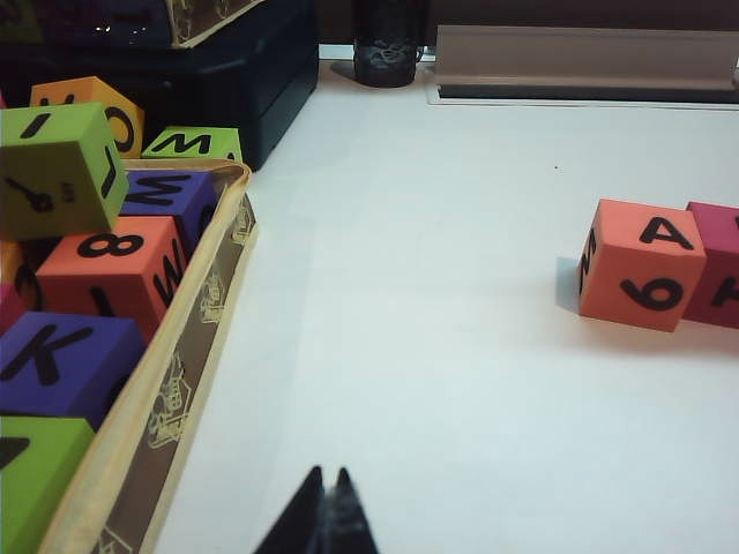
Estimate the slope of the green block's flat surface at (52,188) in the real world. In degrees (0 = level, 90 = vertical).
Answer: 90°.
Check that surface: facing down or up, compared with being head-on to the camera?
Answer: Down.
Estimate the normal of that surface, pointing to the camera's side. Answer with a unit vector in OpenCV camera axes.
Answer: (0.16, 0.60, -0.78)
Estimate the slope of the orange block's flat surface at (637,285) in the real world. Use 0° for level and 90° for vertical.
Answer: 88°.
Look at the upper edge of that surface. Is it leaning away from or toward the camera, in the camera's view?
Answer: Toward the camera.
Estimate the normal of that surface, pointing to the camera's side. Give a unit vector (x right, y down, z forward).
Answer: (-0.28, 0.56, -0.78)
